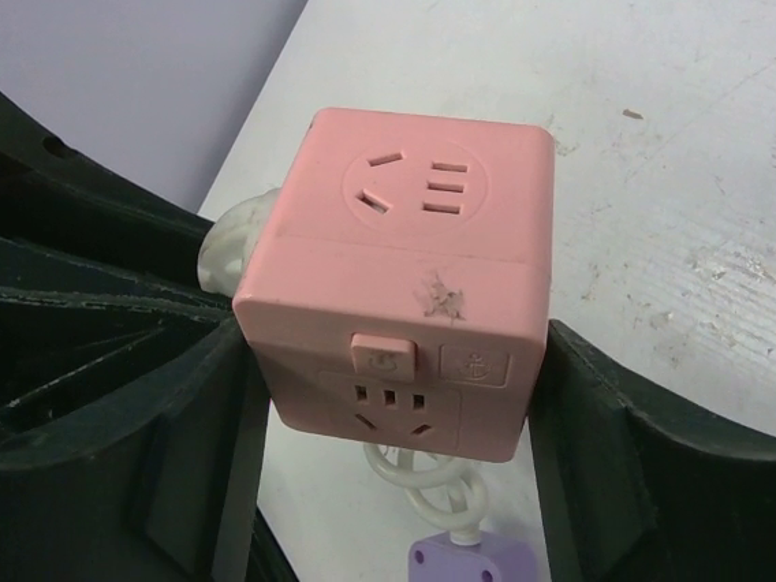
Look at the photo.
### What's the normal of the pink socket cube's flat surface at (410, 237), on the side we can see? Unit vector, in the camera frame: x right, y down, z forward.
[-0.06, -0.53, -0.84]

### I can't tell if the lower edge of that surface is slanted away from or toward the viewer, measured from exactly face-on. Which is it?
Toward.

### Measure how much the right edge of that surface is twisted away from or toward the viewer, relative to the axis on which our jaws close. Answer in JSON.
{"direction": "toward", "degrees": 2}

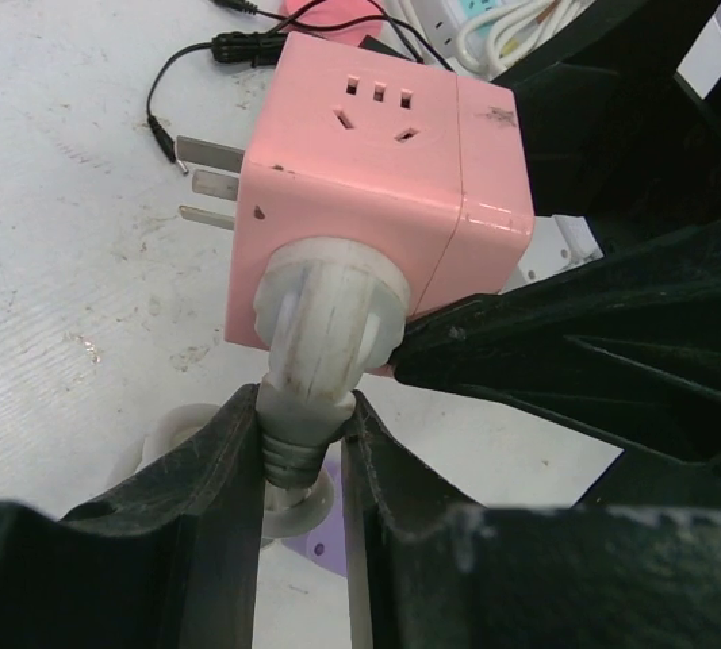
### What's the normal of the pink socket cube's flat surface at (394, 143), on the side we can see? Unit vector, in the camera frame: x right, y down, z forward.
[0.20, -0.58, -0.79]

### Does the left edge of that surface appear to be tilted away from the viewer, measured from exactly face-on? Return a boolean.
False

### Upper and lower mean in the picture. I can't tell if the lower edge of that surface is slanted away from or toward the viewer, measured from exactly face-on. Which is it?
Toward.

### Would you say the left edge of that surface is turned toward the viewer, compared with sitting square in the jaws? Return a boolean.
True

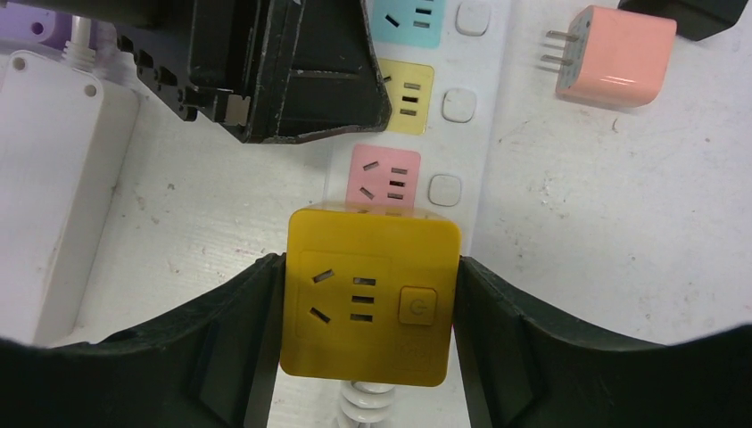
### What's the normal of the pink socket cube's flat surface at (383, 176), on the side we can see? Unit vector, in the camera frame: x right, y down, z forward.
[-0.02, 0.11, -0.99]

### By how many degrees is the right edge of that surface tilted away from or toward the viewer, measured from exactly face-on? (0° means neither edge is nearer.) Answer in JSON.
{"direction": "none", "degrees": 0}

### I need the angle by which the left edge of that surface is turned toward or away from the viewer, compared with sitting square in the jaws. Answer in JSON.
{"direction": "away", "degrees": 1}

